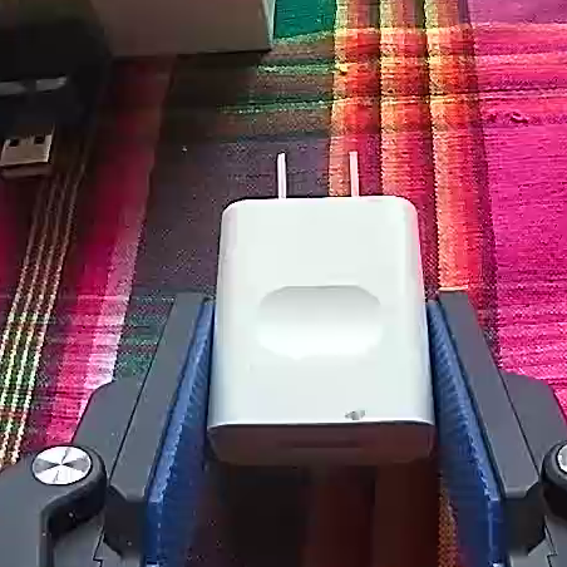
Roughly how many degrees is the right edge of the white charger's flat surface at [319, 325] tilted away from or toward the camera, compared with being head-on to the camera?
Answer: 4° toward.
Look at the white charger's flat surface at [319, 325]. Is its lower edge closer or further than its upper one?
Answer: Closer.
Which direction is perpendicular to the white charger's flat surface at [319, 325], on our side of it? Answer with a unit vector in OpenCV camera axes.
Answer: [-0.10, -0.49, -0.87]
